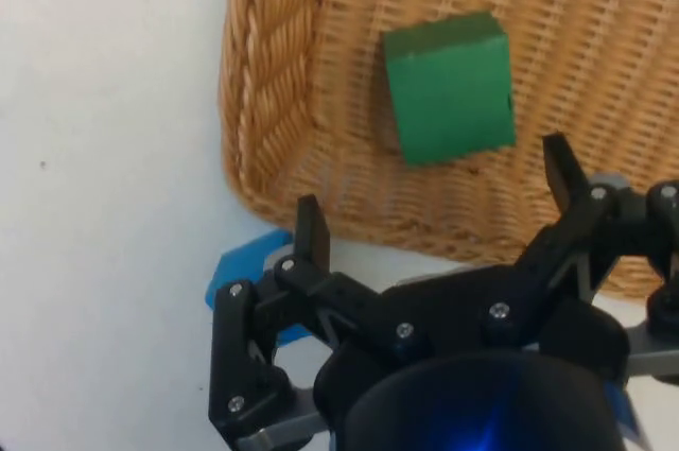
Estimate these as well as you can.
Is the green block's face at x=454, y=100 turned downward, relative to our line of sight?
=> yes
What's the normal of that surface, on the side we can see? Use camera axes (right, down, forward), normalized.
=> (-0.04, 0.48, -0.88)
